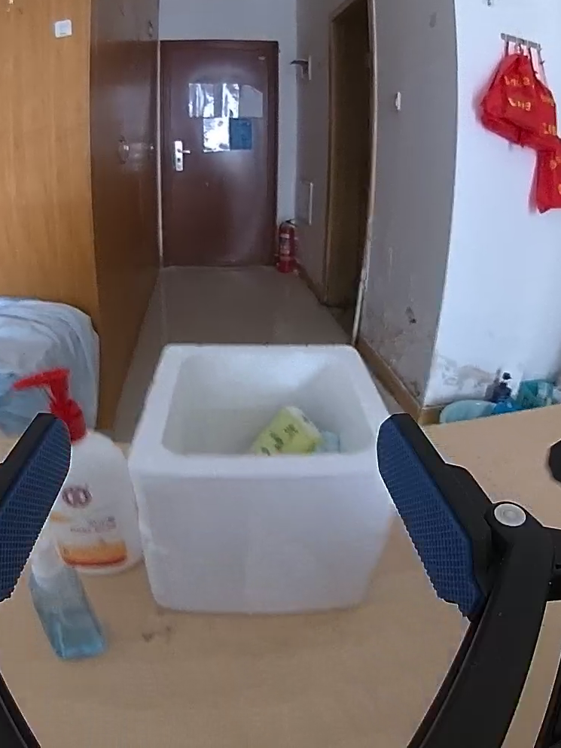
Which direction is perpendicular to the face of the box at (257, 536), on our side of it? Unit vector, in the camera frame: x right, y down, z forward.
(0.08, 0.48, -0.87)

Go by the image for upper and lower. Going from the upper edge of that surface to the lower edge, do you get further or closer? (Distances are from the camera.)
Further.

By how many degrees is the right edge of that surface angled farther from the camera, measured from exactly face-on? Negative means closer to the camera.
3

